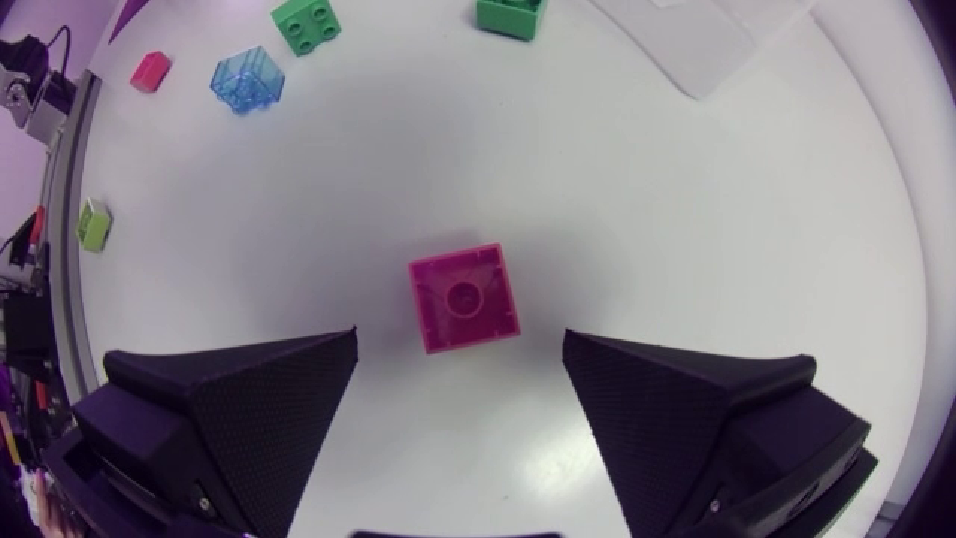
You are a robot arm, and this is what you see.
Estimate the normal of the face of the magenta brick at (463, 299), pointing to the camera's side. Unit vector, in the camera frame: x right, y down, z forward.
[0.00, -0.16, -0.99]

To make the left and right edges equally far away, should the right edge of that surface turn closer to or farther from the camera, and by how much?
Turn it 2° farther from the camera

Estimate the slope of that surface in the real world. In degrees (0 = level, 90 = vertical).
2°

